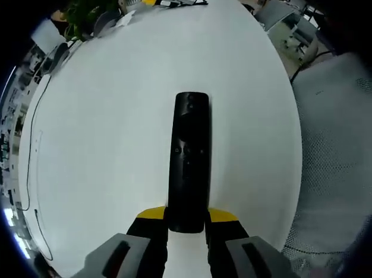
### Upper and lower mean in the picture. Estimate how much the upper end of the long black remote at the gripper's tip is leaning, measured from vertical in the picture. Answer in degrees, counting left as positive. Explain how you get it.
Ends: upper column 192, row 92; lower column 186, row 232
Result: -2

